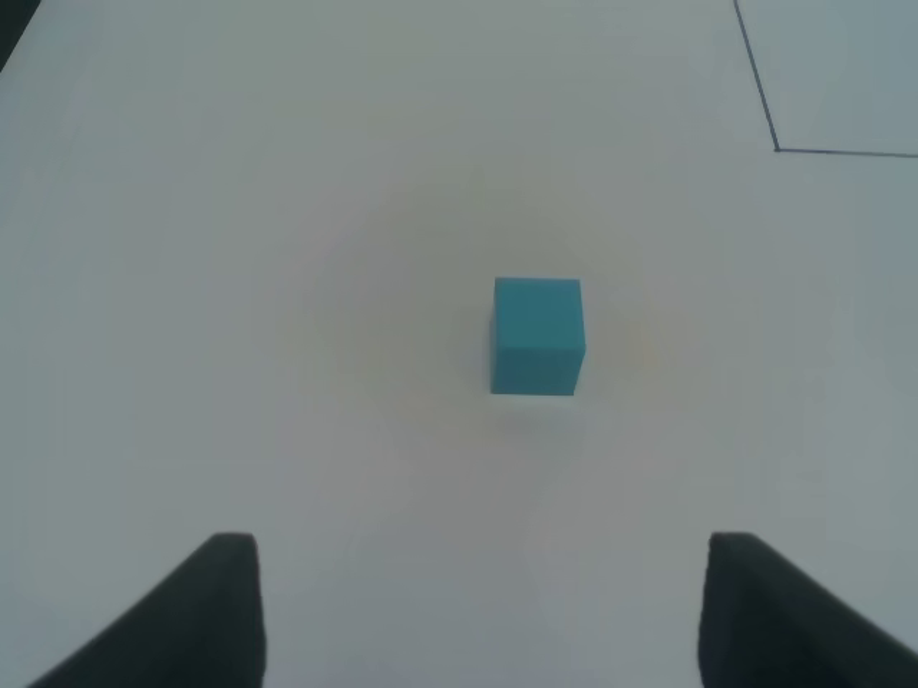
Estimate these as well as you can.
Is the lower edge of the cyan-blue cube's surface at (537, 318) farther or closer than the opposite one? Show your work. Normal (right, down, forward): x=0.00, y=-0.58, z=-0.82
Result: Closer
